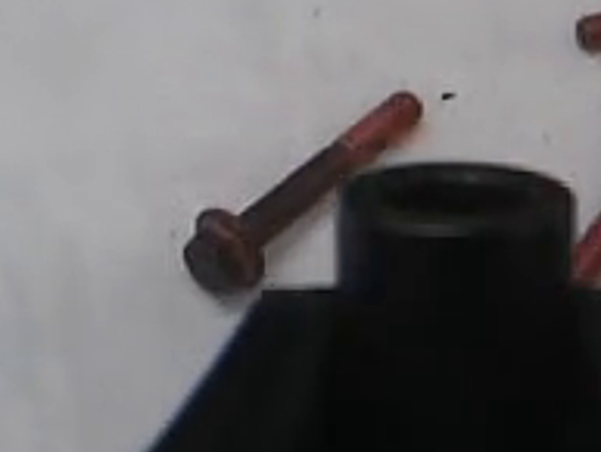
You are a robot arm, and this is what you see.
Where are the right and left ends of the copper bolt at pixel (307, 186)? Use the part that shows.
(416, 97) and (194, 278)
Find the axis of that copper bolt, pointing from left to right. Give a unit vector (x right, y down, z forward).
[0.64, -0.53, 0.55]
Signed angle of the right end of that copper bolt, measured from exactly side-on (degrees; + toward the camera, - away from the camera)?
-35
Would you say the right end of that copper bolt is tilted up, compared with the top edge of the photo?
yes
